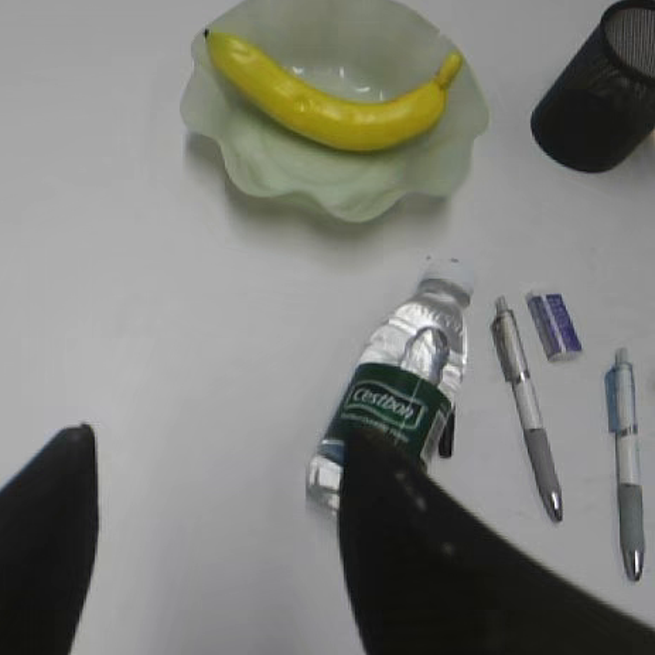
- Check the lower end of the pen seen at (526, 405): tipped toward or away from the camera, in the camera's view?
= Toward the camera
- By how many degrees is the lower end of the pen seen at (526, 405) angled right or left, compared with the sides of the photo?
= 16° right
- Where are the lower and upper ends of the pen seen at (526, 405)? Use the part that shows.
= (559, 521) and (495, 298)
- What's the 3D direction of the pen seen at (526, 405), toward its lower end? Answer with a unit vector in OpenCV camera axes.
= (0.14, 0.92, -0.37)
